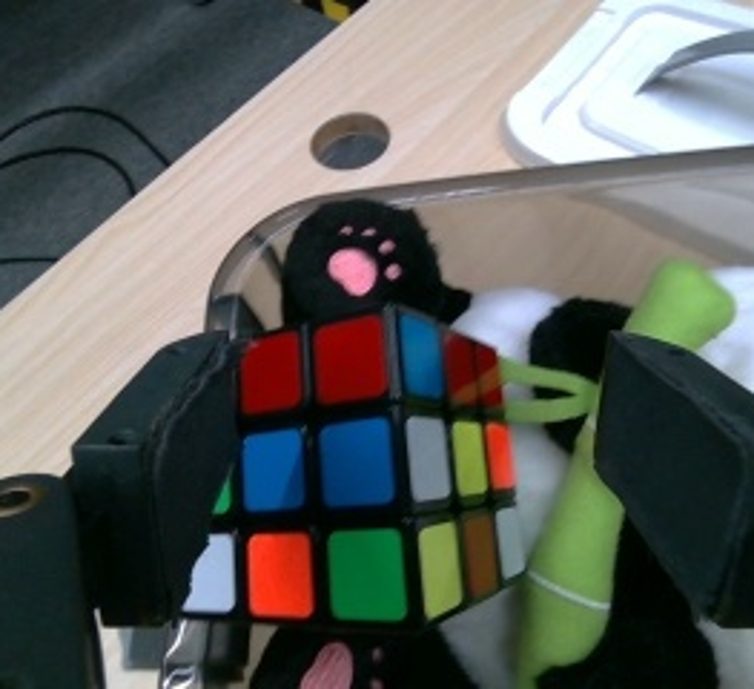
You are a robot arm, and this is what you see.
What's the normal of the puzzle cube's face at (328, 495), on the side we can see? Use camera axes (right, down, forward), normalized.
x=-0.46, y=-0.22, z=-0.86
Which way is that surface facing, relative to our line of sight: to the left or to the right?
left
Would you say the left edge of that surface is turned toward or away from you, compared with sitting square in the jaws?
away
